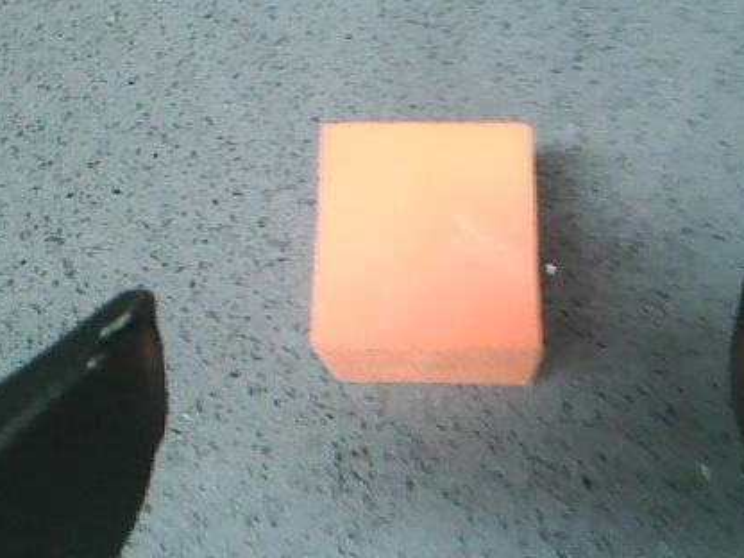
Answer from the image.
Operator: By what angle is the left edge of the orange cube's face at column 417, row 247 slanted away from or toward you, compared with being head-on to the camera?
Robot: Away by 2°
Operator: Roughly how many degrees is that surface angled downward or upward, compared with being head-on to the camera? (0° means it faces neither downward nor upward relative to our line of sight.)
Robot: Up by 17°
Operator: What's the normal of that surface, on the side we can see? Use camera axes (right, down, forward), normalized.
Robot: [-0.08, -0.27, -0.96]
